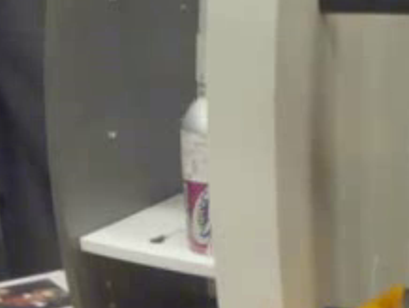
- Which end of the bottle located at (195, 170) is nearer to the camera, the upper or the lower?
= upper
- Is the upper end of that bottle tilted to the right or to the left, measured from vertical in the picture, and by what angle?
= left by 2 degrees
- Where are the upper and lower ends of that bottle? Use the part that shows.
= (193, 87) and (200, 252)
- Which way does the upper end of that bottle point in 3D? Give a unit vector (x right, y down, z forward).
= (-0.02, -0.97, -0.23)
